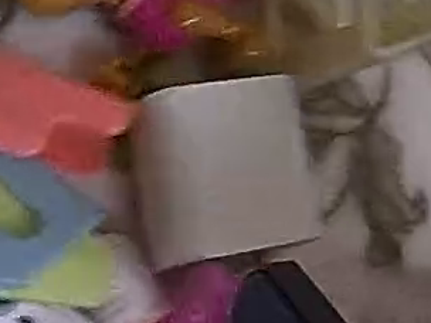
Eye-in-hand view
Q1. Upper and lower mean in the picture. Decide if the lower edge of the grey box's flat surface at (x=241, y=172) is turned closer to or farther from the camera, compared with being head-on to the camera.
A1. closer to the camera

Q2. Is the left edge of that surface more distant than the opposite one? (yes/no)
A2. no

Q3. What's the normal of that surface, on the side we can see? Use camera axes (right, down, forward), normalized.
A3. x=0.41, y=-0.22, z=-0.88

